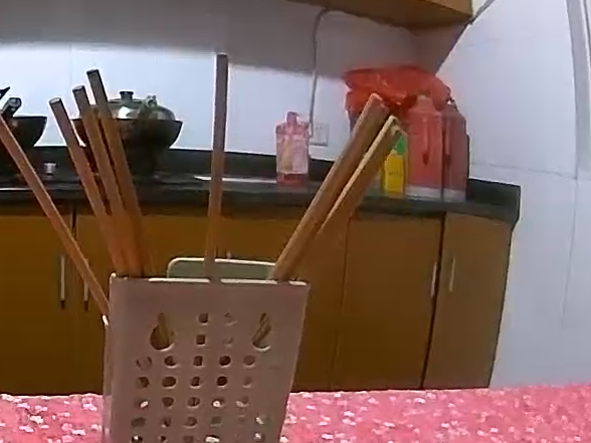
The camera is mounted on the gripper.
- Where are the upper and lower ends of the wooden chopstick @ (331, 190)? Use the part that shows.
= (383, 99) and (274, 280)
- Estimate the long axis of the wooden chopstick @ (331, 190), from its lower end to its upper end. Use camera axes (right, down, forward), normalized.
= (0.55, -0.83, -0.11)
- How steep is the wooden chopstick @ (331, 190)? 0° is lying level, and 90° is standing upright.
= 62 deg
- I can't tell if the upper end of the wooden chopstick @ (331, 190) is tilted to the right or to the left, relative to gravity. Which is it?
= right
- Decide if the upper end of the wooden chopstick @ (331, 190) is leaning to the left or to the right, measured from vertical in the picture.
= right
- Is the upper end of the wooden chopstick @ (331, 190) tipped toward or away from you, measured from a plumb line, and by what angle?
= toward by 1 deg
